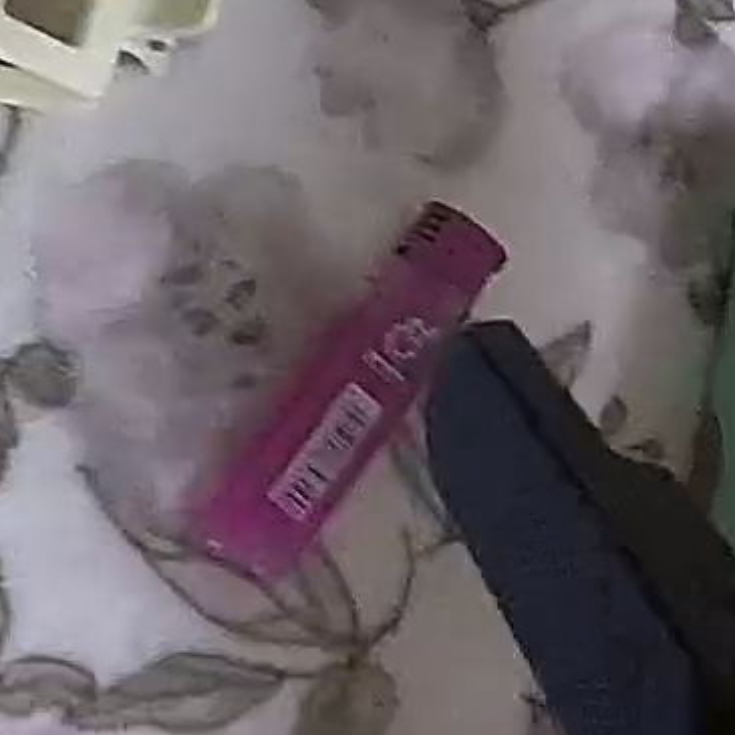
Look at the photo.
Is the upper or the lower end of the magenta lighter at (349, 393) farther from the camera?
Upper.

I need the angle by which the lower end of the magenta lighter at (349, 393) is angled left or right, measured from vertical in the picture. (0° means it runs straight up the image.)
36° left.

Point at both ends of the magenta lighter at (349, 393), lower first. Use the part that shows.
(220, 563) and (470, 216)

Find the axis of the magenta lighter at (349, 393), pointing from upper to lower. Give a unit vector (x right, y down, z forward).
[-0.54, 0.78, -0.32]

